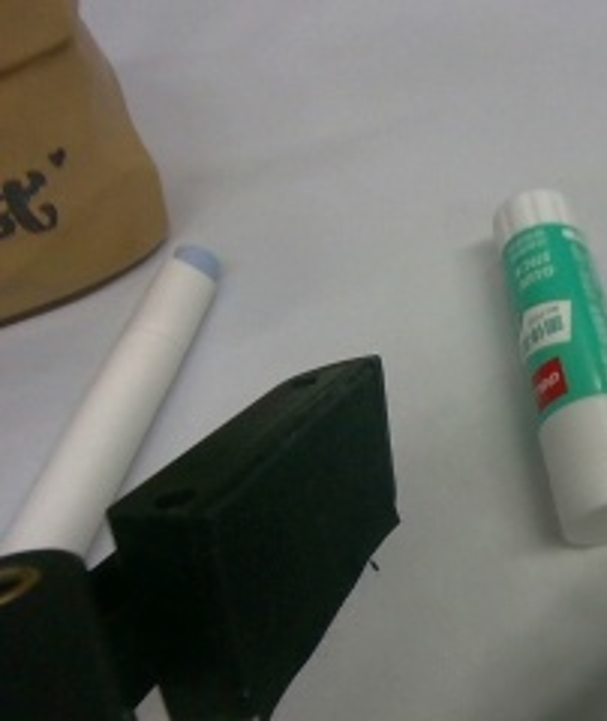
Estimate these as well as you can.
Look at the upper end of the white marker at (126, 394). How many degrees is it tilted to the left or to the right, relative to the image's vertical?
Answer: 28 degrees right
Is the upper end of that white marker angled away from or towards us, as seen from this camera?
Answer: away
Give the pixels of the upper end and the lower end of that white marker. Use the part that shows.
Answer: (203, 249) and (36, 559)
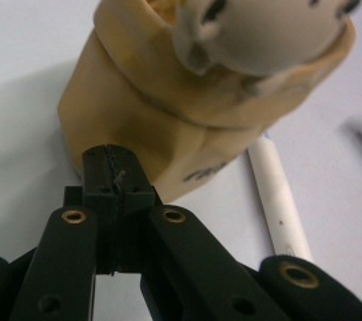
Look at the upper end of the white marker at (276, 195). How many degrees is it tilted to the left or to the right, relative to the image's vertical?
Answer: 17 degrees left
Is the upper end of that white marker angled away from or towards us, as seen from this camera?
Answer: away
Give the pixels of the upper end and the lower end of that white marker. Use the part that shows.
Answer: (257, 135) and (296, 261)
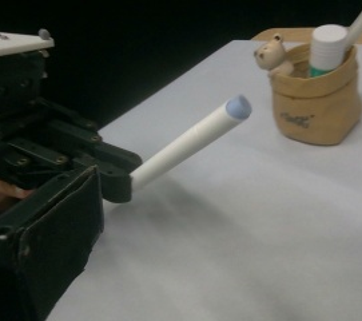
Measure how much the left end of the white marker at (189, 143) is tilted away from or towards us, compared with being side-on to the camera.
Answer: 39 degrees away
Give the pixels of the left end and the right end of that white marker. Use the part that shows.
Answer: (129, 185) and (248, 102)
